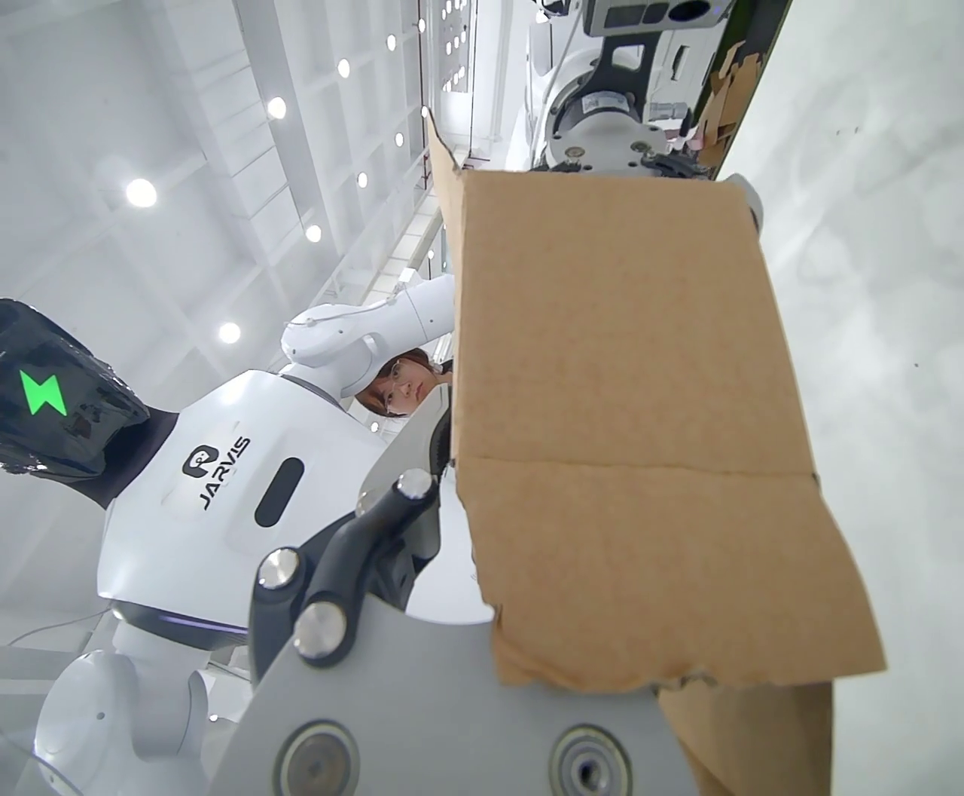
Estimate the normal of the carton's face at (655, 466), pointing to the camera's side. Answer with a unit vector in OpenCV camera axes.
(0.03, -0.39, -0.92)
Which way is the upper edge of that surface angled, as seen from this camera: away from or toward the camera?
away
